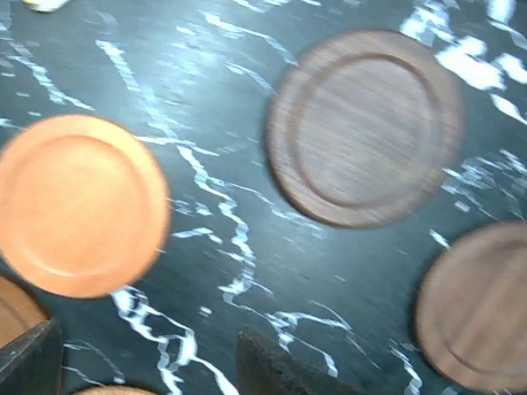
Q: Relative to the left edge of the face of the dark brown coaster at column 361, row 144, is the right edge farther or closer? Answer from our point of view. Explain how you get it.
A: Normal (right, down, forward): x=0.20, y=0.02, z=-0.98
Result: Farther.
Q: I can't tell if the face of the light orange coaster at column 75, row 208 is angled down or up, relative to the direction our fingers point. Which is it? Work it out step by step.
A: Normal (right, down, forward): x=0.21, y=0.03, z=-0.98
Fingers: x=-0.16, y=-0.64, z=0.75
Result: Up.
